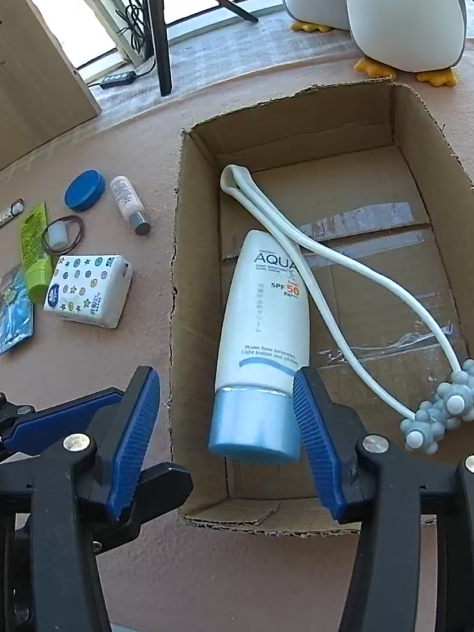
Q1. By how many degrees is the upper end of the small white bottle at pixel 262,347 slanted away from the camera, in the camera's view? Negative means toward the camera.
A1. 26

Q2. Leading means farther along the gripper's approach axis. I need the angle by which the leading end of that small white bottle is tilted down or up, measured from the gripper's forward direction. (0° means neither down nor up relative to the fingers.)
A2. up by 42 deg

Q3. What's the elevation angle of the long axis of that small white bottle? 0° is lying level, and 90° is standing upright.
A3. 10 deg

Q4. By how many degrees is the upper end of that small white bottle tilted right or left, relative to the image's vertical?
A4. right by 5 deg

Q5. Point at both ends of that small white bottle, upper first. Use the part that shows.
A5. 270,231 and 251,462

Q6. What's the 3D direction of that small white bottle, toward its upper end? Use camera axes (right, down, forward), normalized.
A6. (0.10, -0.87, 0.47)

